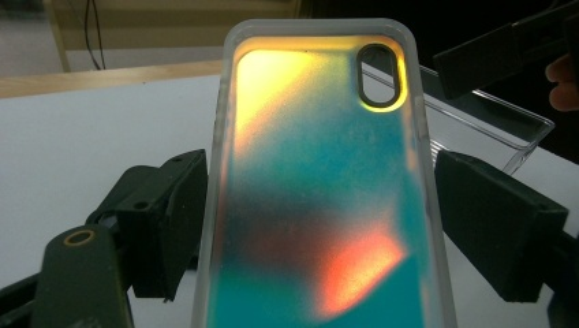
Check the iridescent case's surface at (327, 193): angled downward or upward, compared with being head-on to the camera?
Up
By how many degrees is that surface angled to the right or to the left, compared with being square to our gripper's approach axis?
3 deg left
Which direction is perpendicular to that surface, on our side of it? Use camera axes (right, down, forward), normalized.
[-0.04, -0.29, -0.96]
